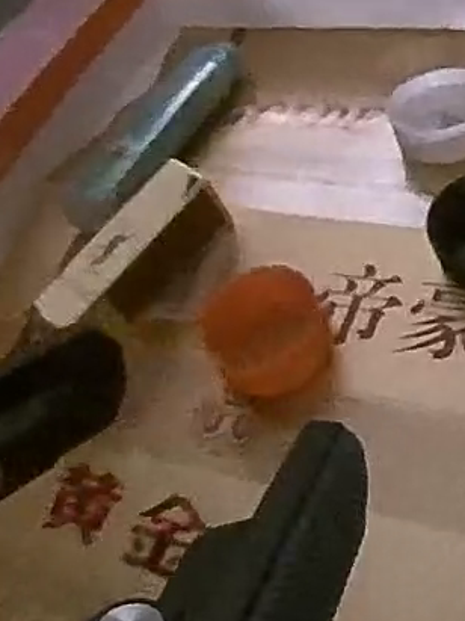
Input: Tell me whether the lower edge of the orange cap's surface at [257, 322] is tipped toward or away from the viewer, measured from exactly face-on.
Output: toward
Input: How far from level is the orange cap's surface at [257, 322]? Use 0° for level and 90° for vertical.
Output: 15 degrees
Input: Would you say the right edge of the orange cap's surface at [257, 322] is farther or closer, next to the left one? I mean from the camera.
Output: closer
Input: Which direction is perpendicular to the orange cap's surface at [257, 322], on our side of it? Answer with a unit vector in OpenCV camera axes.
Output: x=-0.32, y=-0.42, z=-0.85
